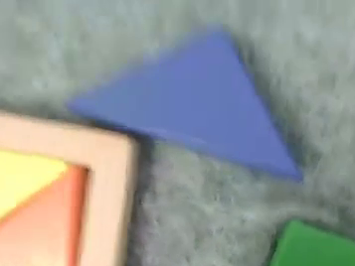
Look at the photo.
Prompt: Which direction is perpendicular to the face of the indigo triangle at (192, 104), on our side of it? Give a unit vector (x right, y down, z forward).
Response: (-0.16, -0.11, -0.98)

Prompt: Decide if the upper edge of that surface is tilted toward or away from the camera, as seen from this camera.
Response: Away.

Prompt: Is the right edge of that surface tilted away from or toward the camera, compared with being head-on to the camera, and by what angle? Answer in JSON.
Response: {"direction": "toward", "degrees": 7}

